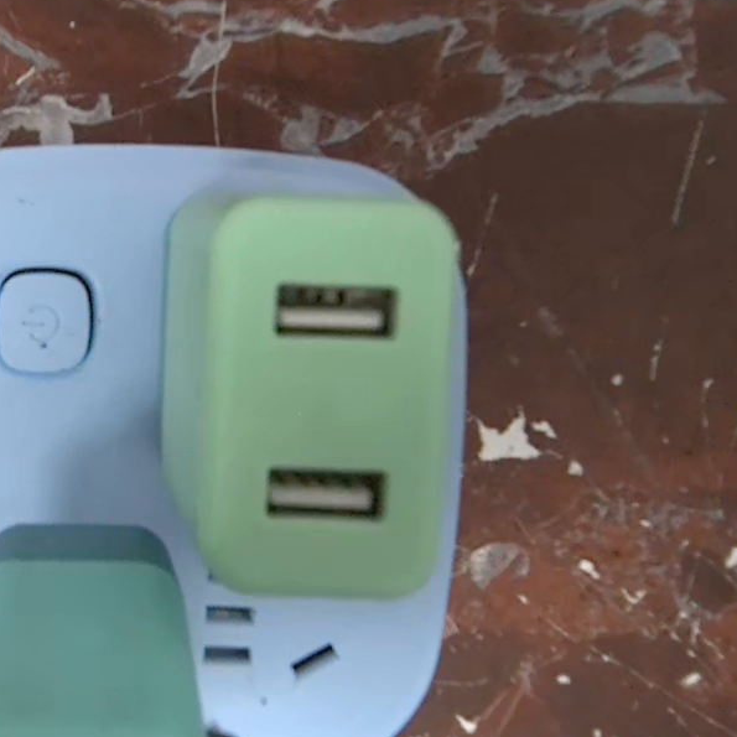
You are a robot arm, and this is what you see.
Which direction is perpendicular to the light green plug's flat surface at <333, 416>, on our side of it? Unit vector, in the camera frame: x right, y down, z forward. (0.31, 0.17, -0.94)
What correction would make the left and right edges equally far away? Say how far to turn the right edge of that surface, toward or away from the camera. turn it toward the camera by 16°
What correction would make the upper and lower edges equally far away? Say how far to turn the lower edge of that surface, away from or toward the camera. turn it toward the camera by 13°
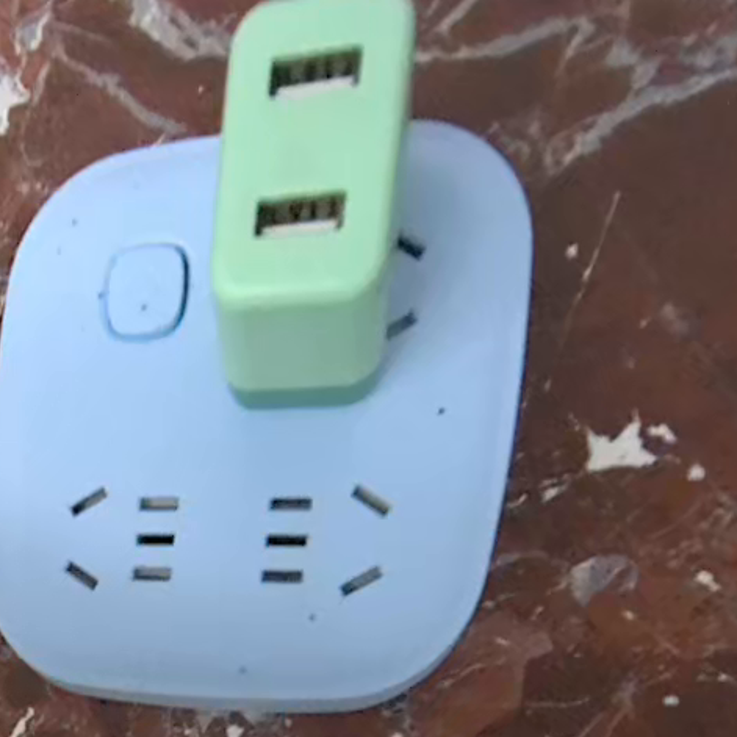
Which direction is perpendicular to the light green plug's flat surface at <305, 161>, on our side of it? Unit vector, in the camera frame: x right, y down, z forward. (0.00, -0.32, -0.95)
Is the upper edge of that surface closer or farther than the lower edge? farther
